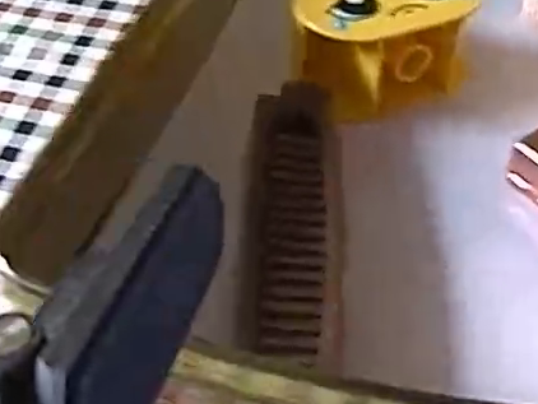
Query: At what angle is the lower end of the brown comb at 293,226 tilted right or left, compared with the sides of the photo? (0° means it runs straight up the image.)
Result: 1° left.
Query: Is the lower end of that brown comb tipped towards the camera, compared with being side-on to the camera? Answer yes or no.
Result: Yes.
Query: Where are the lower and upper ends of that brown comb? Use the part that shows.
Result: 293,369 and 297,81
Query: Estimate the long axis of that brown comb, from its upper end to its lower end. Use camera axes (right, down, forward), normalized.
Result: (-0.05, 0.73, -0.68)
